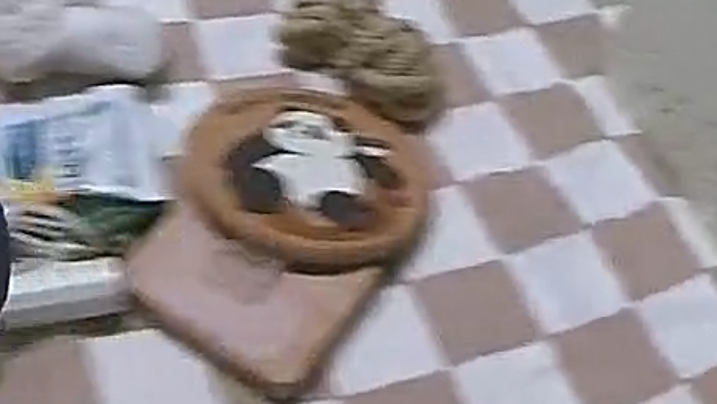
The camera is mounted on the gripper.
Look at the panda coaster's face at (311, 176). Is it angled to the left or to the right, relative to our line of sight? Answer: To the right
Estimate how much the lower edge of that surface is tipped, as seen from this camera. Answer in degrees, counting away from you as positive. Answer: -50
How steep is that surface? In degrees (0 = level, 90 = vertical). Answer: 15 deg
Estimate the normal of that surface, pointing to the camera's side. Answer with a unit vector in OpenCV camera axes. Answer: (0.22, -0.73, -0.65)
